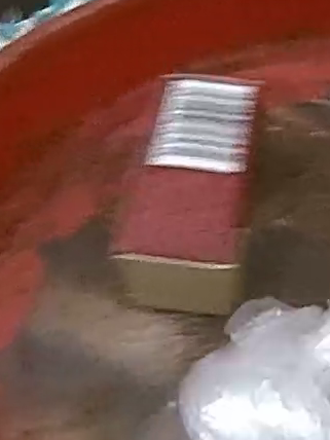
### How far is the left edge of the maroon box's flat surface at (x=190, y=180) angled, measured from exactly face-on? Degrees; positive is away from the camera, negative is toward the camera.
2

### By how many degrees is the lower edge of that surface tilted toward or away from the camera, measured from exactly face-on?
Toward by 35 degrees.

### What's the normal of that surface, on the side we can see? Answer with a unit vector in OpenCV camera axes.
x=-0.07, y=-0.53, z=-0.85

